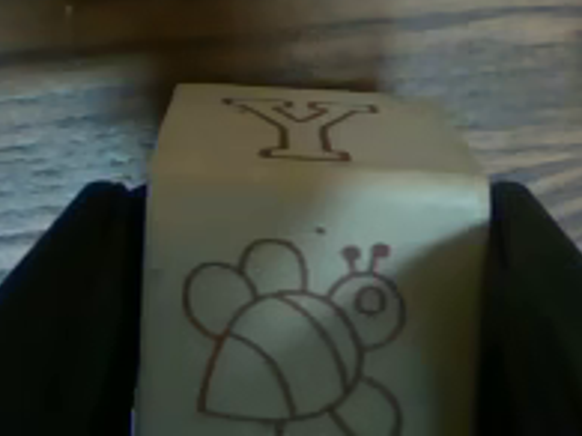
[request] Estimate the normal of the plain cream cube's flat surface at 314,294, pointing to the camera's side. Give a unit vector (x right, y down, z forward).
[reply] (0.06, 0.26, -0.96)
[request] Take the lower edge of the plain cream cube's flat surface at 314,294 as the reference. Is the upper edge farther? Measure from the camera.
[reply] no
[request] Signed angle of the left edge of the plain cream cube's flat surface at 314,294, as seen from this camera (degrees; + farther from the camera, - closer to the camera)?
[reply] -5
